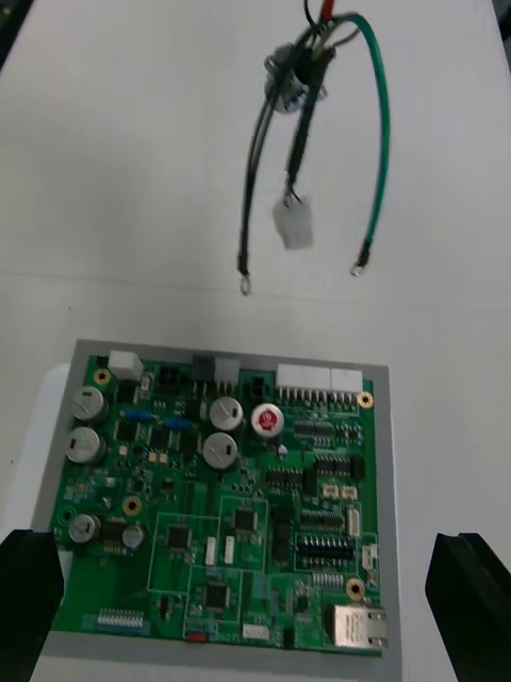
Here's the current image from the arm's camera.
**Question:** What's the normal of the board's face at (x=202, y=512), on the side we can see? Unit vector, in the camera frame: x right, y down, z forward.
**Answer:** [0.04, -0.36, -0.93]

